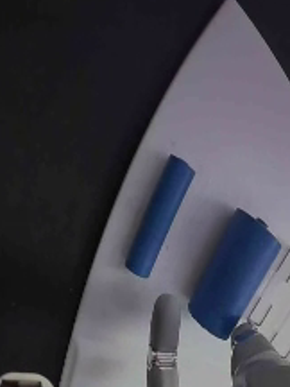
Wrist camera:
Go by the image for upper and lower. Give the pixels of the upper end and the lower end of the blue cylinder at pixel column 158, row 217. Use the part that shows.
column 183, row 160 and column 136, row 274
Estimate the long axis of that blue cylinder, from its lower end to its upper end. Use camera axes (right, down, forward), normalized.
(0.44, -0.90, -0.04)
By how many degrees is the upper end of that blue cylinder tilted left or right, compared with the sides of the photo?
23 degrees right
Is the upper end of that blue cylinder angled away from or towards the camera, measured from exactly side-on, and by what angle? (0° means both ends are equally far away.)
5 degrees towards
